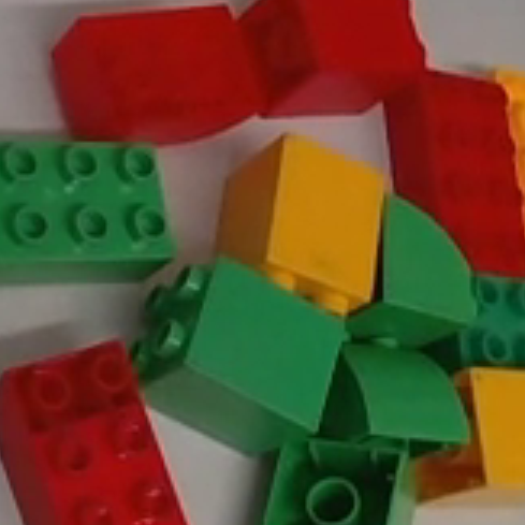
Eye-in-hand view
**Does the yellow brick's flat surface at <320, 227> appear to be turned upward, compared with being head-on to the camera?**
Yes

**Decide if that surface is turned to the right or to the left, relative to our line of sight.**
Right

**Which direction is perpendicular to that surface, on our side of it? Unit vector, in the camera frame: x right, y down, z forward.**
[0.50, -0.32, -0.80]

